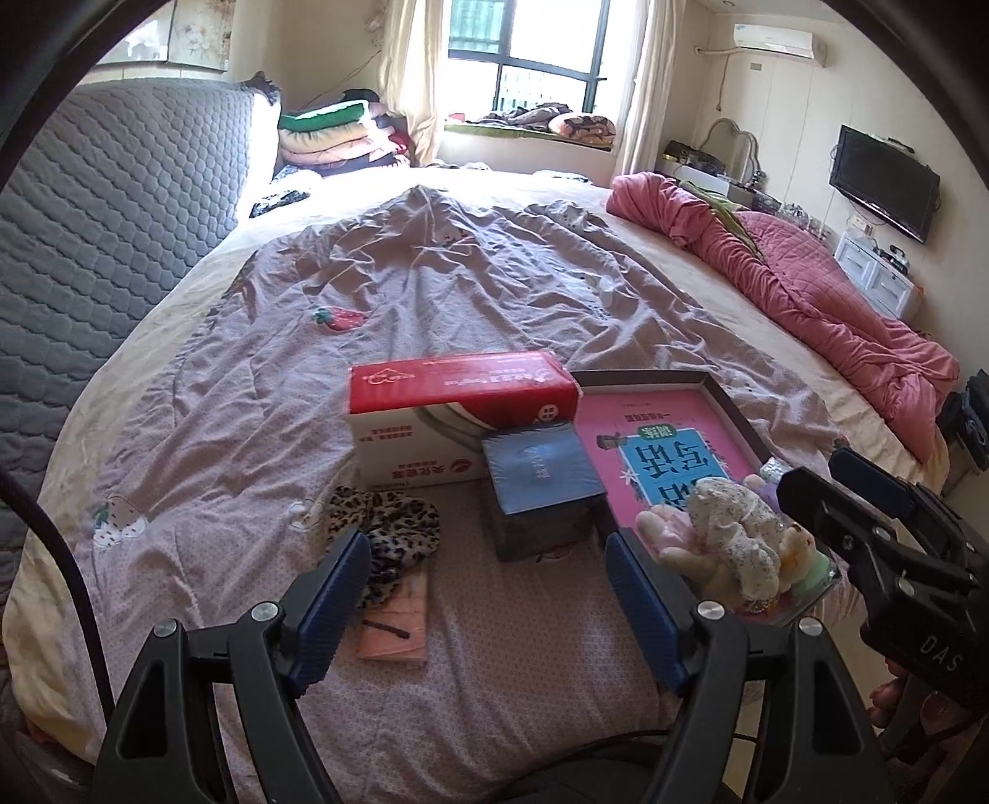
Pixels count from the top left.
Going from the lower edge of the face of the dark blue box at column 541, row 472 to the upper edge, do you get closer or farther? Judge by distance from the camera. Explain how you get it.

Normal (right, down, forward): [0.03, -0.75, -0.67]
Result: farther

